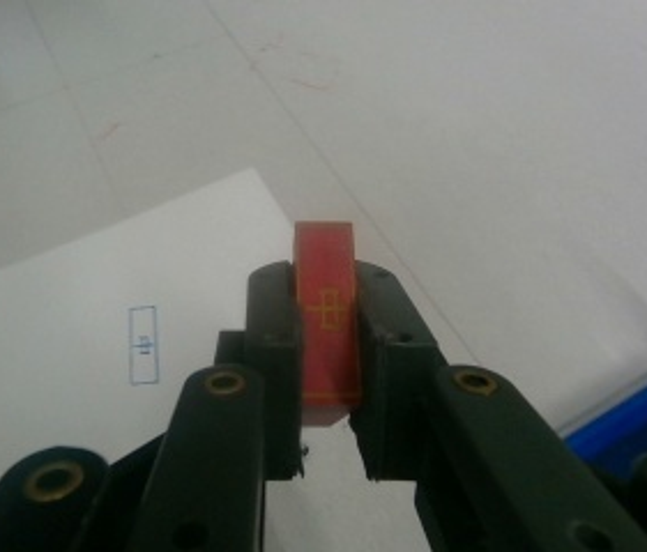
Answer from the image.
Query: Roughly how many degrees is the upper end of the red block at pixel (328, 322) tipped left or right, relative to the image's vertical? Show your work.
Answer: Ends: upper (324, 223); lower (332, 424)
Result: Left by 2°
